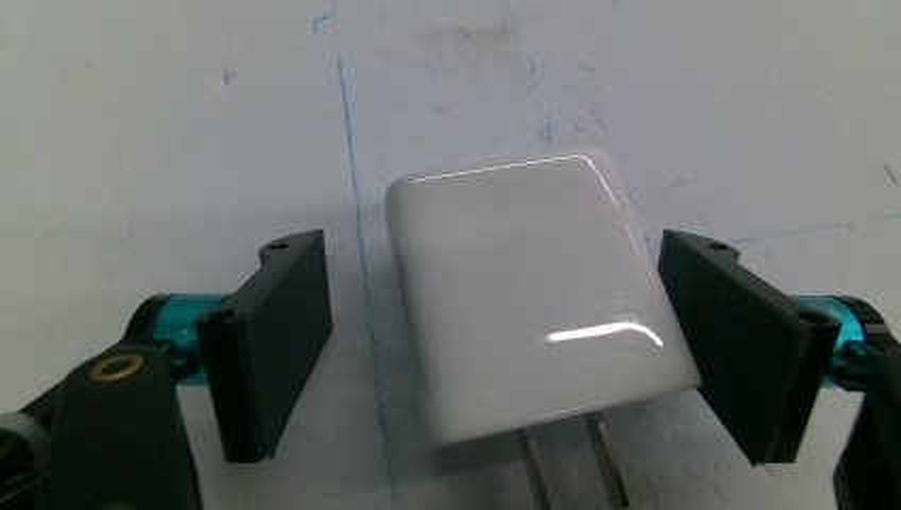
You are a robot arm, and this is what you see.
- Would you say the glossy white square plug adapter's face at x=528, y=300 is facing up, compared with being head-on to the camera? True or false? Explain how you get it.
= Normal (right, down, forward): x=0.03, y=-0.39, z=-0.92
Result: true
